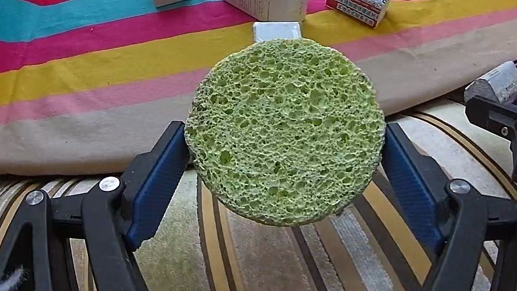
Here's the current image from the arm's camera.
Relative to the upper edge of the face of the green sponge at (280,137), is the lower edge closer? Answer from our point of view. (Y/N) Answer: Y
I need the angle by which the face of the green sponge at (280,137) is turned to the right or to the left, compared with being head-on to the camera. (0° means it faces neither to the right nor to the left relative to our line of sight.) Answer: 2° to the left
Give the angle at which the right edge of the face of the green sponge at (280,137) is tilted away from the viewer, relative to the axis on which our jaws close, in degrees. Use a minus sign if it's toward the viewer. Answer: -3
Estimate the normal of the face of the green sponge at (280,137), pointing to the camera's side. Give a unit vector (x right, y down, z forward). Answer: [-0.11, -0.26, -0.96]
